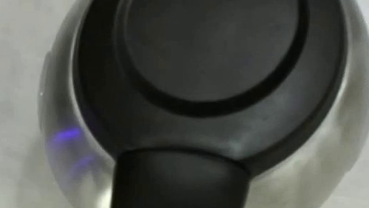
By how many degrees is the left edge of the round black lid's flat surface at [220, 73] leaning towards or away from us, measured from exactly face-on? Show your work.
Normal (right, down, forward): [0.02, -0.33, -0.95]
Result: Towards by 5 degrees.
